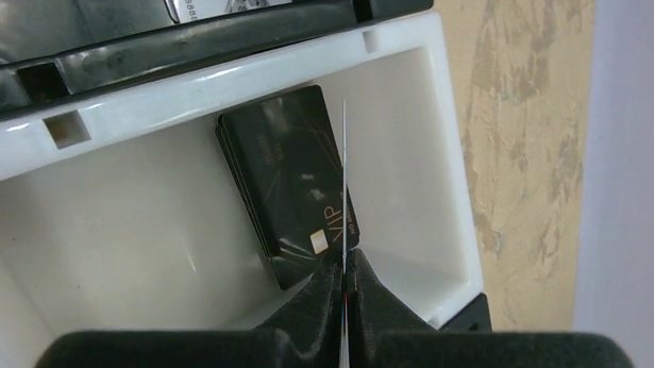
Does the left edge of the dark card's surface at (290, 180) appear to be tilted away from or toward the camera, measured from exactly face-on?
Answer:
toward
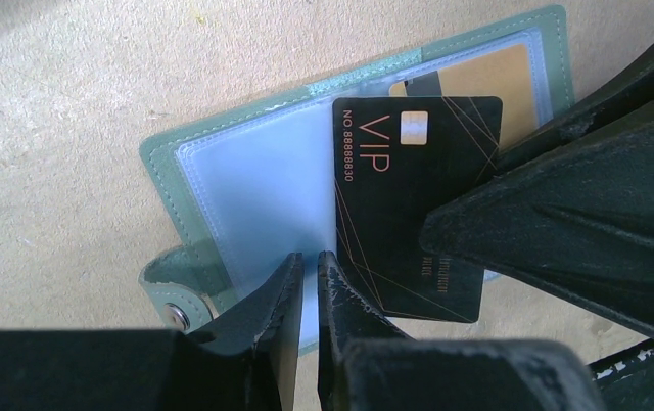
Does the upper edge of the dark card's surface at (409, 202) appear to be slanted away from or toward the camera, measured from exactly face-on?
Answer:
toward
